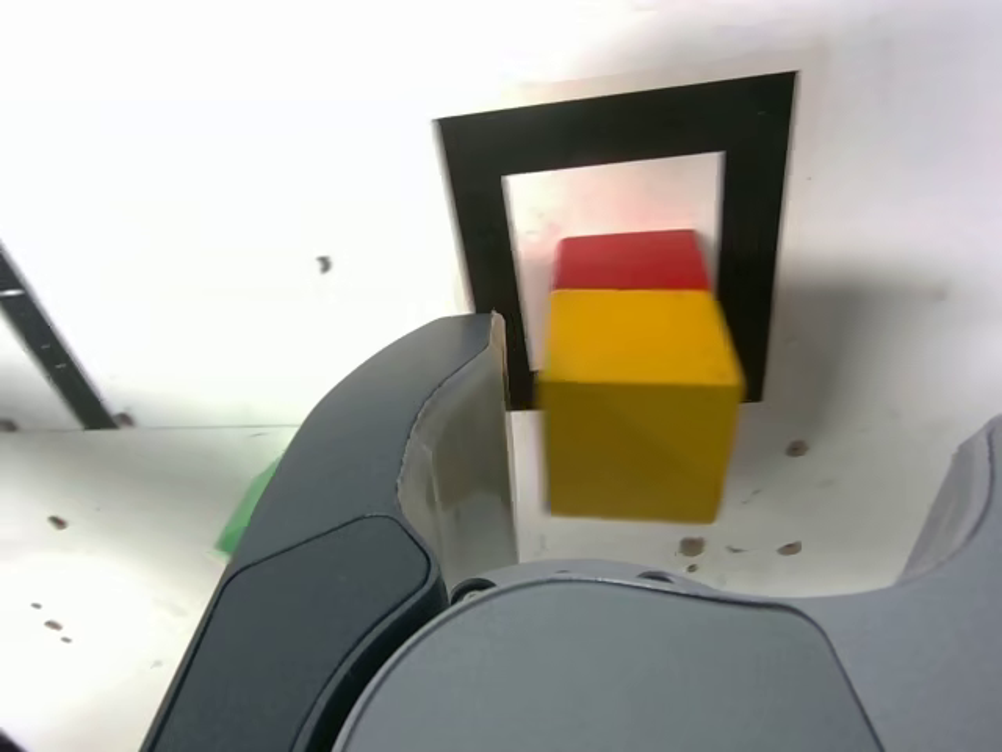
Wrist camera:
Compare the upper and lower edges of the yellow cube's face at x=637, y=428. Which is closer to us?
the upper edge

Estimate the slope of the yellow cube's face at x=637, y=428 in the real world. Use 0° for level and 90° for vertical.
15 degrees

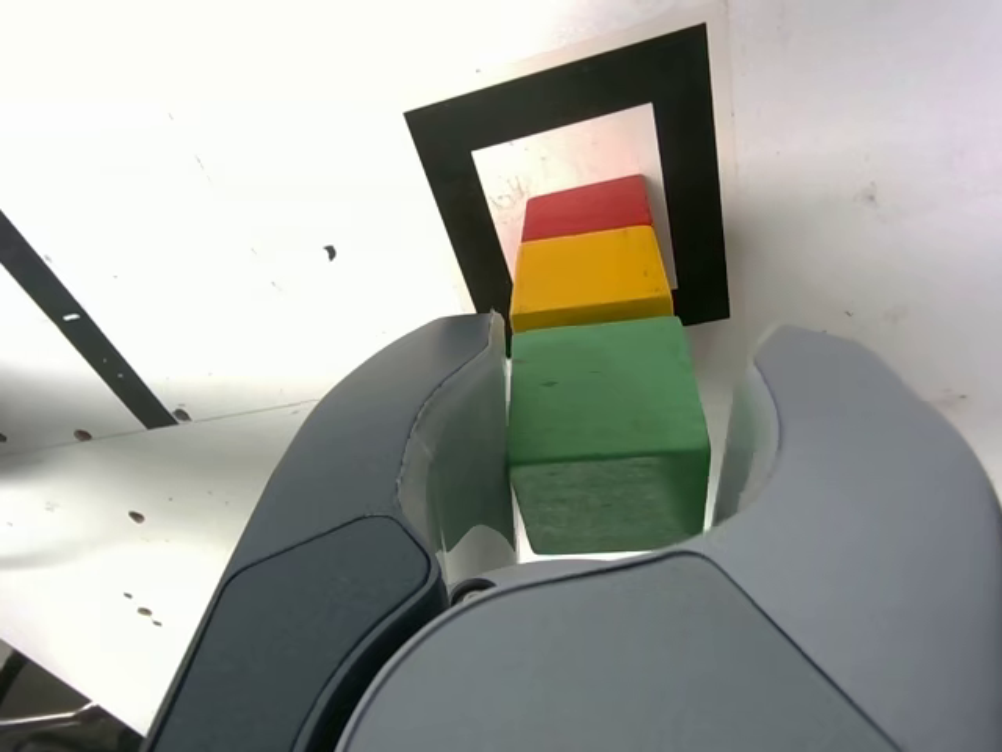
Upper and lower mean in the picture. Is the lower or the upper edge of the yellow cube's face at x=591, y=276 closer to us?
the lower edge

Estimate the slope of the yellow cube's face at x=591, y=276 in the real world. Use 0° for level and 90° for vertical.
89 degrees

